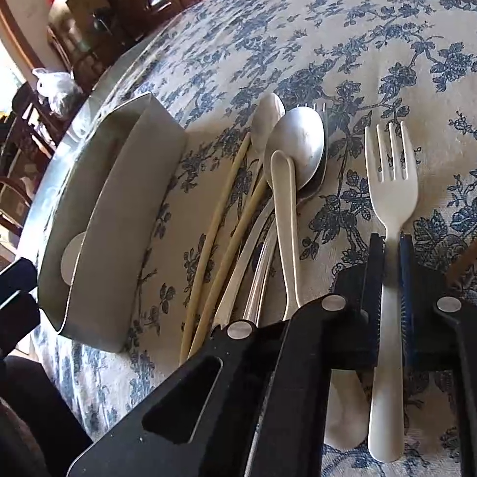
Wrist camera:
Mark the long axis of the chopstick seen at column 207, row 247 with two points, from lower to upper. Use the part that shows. column 182, row 364 and column 250, row 132
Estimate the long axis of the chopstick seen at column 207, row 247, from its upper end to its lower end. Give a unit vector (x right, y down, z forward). [-0.29, 0.92, -0.24]
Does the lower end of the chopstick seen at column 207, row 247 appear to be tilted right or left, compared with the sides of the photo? Left.
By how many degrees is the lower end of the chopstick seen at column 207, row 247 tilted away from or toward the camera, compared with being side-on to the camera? 12 degrees toward.
